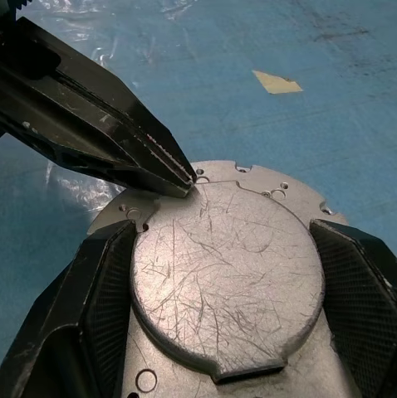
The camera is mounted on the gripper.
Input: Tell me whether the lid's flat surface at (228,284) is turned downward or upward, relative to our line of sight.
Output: up
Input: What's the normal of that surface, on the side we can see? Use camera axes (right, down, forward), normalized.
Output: (0.03, -0.65, -0.76)
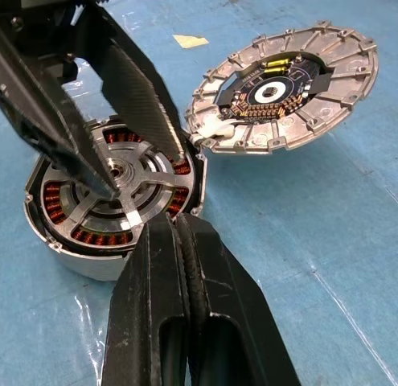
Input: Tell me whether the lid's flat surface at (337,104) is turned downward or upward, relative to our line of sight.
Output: up
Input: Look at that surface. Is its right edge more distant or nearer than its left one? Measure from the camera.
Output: nearer
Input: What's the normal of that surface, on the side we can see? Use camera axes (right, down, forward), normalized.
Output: (-0.41, -0.56, -0.72)
